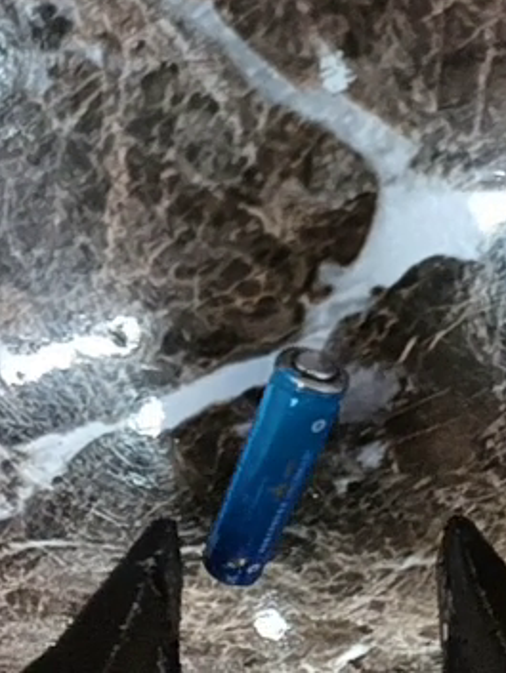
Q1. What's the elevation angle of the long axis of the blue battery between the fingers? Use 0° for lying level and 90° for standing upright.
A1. 3 degrees

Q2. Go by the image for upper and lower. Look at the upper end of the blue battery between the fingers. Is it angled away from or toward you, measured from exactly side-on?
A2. Toward

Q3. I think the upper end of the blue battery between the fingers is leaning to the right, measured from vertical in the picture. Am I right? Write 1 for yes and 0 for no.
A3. 1

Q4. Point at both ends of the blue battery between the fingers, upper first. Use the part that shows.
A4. (321, 353) and (225, 583)

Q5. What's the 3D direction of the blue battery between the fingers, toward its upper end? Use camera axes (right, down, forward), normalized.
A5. x=0.30, y=-0.85, z=-0.44

